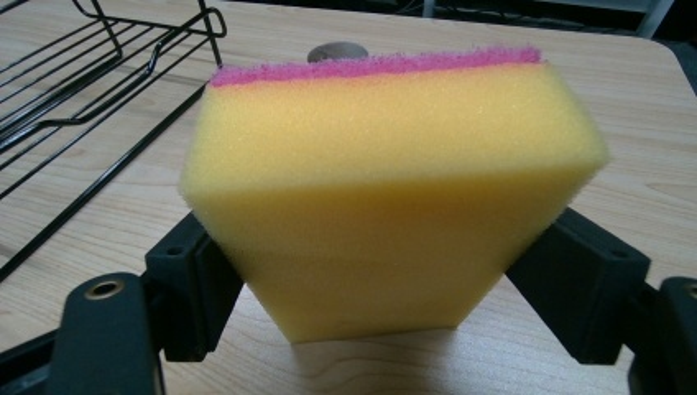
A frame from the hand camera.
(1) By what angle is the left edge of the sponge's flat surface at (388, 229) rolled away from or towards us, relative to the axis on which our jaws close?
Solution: towards us by 4°
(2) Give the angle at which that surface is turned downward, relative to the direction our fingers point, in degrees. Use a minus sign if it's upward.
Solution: 37
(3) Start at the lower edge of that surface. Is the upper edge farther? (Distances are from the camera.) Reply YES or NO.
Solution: NO
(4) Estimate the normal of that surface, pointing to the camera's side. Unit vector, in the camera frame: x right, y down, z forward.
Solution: x=0.07, y=0.82, z=-0.57
